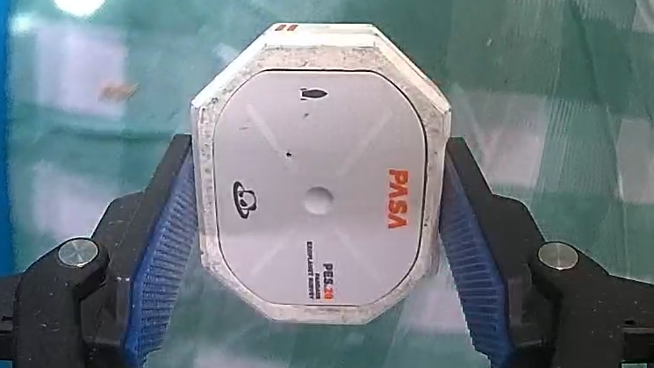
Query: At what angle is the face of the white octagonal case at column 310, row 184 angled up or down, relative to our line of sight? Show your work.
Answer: Normal (right, down, forward): [-0.05, 0.33, -0.94]
Result: Down by 19 degrees.
